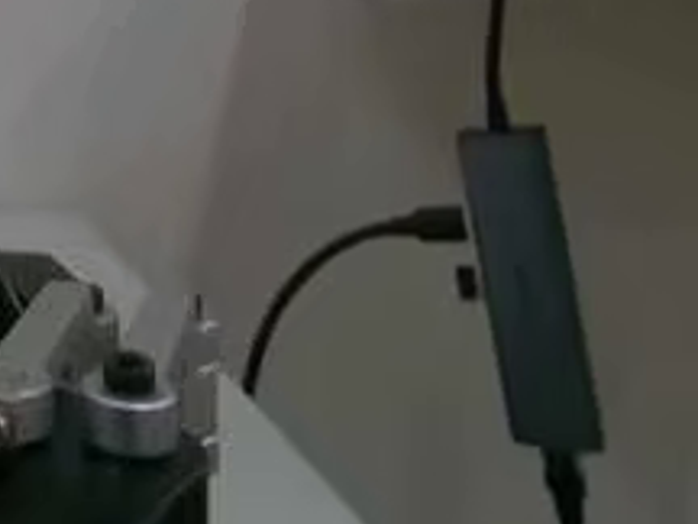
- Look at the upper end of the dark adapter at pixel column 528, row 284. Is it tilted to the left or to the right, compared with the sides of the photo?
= left
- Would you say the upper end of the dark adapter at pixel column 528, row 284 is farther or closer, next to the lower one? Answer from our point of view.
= closer
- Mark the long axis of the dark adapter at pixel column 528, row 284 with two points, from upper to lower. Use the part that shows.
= column 498, row 128 and column 562, row 452
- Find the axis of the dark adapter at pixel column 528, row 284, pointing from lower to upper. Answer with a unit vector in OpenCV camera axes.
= (-0.10, -0.98, -0.15)
